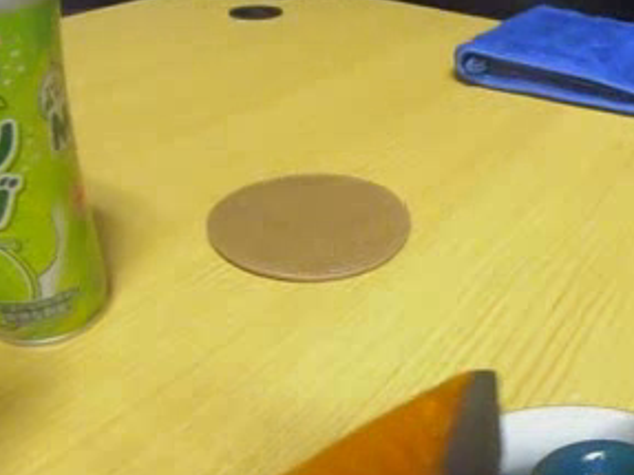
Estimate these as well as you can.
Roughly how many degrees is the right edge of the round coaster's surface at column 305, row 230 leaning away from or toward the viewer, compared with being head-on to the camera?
5° toward
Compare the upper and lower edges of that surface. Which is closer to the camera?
lower
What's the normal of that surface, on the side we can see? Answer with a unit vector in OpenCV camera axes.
(-0.04, -0.83, -0.55)
